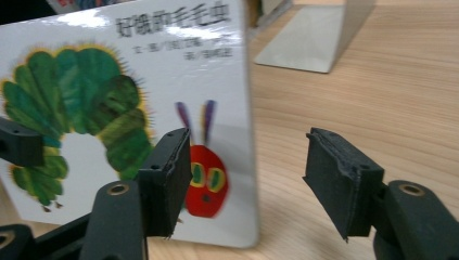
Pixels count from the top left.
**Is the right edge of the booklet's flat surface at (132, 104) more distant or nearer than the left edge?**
Nearer

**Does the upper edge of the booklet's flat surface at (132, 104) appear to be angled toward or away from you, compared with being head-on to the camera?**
Toward me

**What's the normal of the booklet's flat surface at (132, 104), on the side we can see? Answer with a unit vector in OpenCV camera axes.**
[-0.30, 0.26, -0.92]

